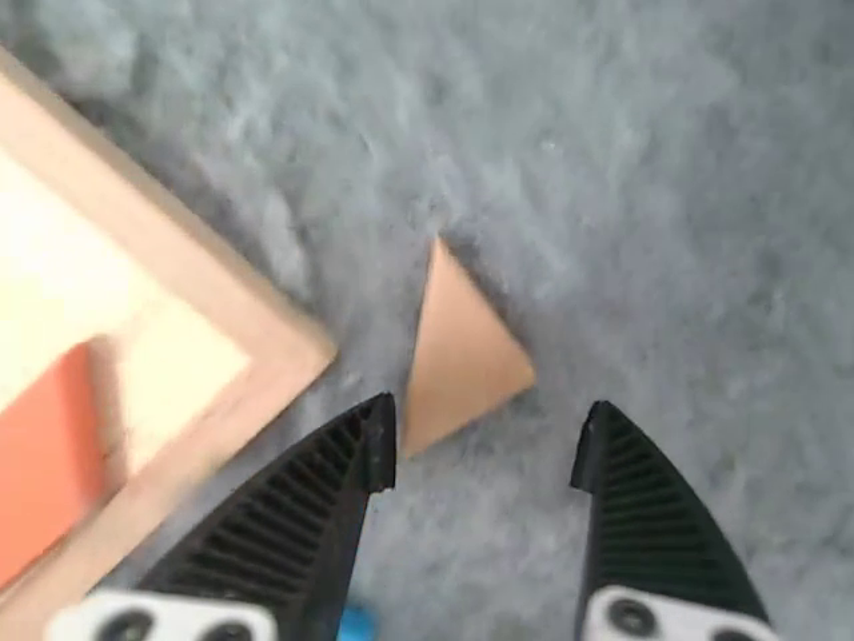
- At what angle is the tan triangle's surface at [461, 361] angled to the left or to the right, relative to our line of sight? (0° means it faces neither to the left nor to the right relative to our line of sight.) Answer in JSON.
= {"direction": "right", "degrees": 6}
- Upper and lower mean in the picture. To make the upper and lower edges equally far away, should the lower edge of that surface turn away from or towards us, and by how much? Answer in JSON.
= {"turn": "towards", "degrees": 24}
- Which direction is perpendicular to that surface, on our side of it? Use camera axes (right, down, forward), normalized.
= x=0.04, y=0.35, z=-0.94
